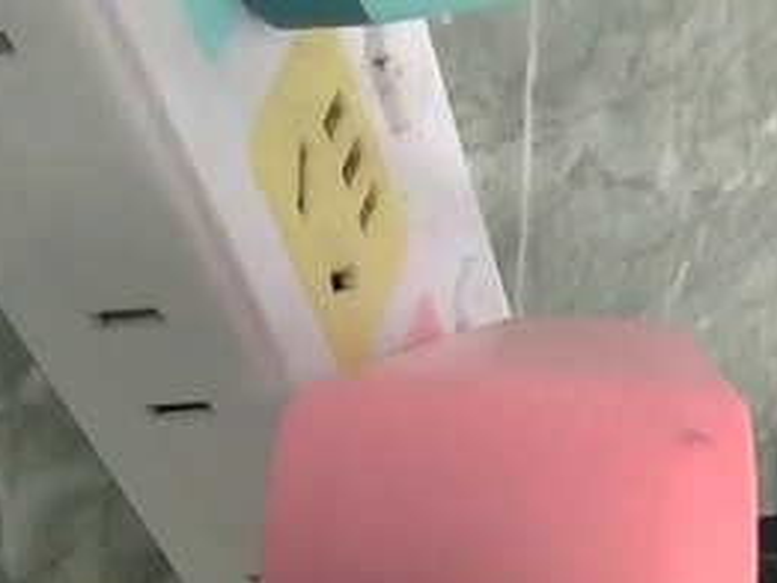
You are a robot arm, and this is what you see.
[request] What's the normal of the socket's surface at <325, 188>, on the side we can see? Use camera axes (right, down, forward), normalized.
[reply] (0.77, 0.04, -0.63)
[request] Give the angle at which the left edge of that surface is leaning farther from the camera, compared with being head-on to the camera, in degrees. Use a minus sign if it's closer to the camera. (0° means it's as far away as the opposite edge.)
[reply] -48
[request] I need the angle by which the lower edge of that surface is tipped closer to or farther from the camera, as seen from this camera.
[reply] 0 deg
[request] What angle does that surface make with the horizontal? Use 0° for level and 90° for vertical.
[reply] 4 deg
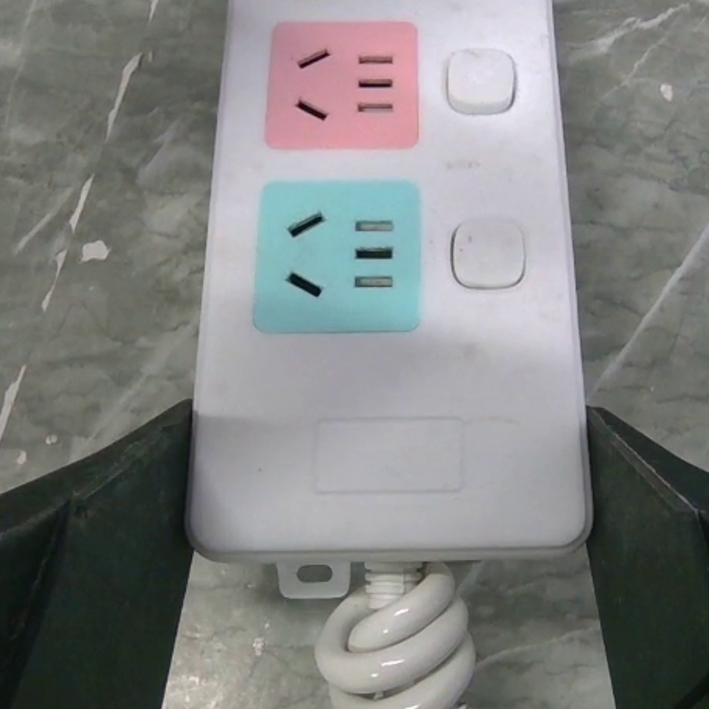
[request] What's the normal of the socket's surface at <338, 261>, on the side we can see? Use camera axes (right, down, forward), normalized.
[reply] (-0.11, -0.29, -0.95)
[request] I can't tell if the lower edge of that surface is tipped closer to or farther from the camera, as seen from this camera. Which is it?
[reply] Closer to the camera
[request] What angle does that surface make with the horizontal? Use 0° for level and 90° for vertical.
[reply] 8 deg
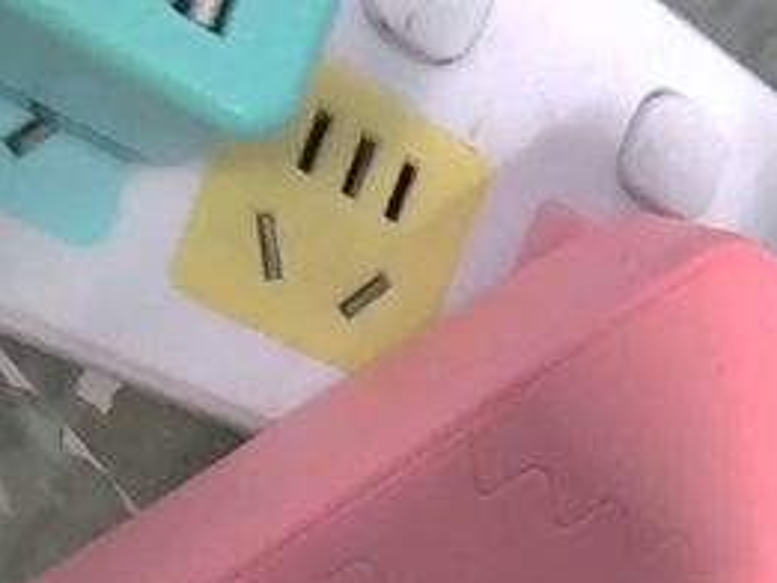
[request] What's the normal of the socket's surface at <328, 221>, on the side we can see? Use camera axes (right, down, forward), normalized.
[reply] (0.38, 0.02, -0.93)
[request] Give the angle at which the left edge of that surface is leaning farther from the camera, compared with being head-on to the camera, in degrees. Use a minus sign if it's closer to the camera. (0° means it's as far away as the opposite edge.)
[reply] -20
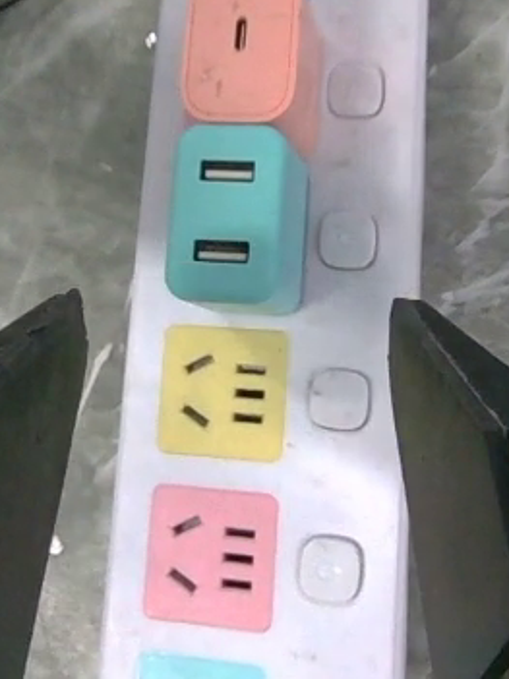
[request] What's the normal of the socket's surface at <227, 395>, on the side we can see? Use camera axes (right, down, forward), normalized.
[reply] (-0.20, -0.03, -0.98)
